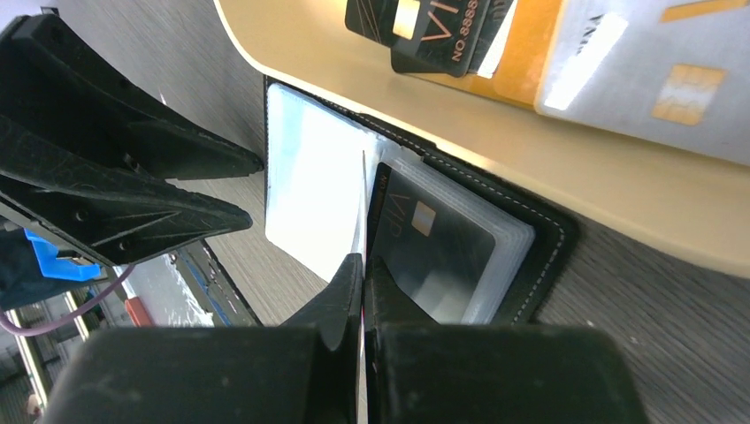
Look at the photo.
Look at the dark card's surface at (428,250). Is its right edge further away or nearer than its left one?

nearer

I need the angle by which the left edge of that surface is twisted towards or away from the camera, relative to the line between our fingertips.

away by 45 degrees

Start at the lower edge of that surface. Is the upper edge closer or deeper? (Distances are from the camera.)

closer

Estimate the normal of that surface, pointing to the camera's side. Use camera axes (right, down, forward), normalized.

[-0.70, 0.27, -0.66]

